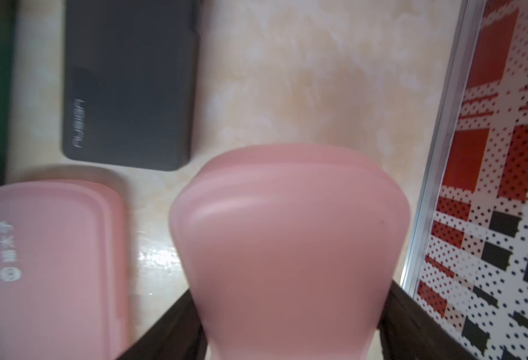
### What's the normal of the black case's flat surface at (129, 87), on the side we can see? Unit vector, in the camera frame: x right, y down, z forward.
x=0.02, y=0.14, z=-0.99

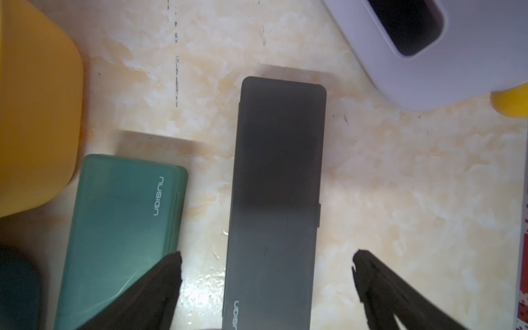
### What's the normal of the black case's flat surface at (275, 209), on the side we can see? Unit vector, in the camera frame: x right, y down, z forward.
x=0.03, y=-0.01, z=-1.00

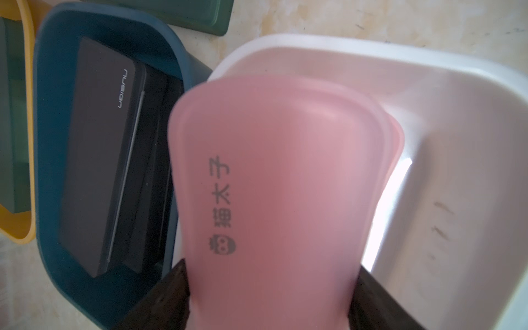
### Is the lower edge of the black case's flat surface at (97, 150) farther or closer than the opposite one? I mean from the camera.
Farther.

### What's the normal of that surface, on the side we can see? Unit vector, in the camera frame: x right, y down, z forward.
x=-0.35, y=0.13, z=-0.93

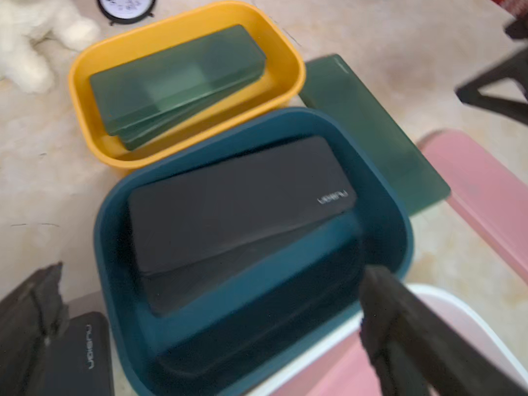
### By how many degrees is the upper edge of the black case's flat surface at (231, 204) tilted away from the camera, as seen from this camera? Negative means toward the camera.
21

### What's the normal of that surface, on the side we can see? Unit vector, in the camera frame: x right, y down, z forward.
x=0.16, y=-0.37, z=-0.91

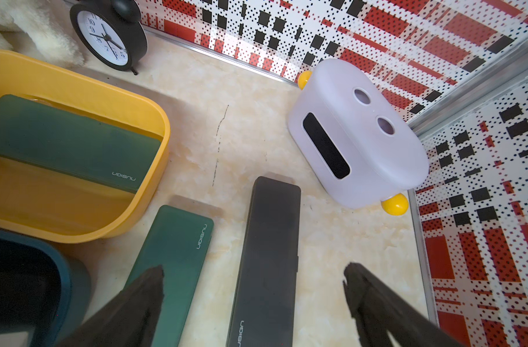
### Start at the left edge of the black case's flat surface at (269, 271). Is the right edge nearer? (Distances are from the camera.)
No.

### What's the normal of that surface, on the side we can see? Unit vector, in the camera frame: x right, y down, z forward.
x=0.26, y=-0.41, z=-0.88

